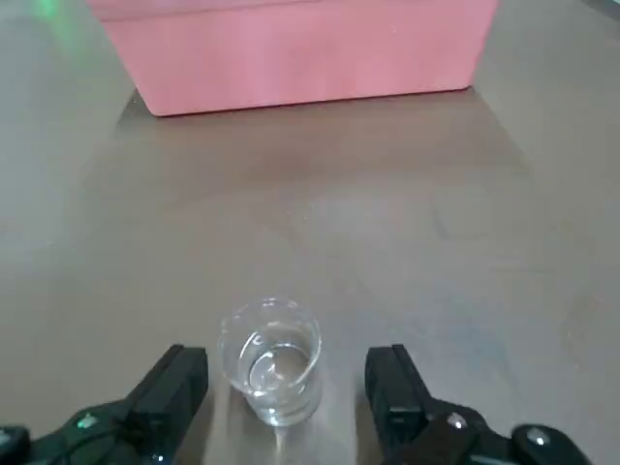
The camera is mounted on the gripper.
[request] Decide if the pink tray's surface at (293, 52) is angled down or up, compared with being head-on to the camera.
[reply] Down.
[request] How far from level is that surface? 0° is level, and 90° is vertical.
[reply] 85 deg.
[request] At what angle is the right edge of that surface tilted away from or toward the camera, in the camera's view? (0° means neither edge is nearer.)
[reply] 0 deg.
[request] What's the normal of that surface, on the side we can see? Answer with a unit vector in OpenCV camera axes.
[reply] [0.04, 0.80, -0.60]
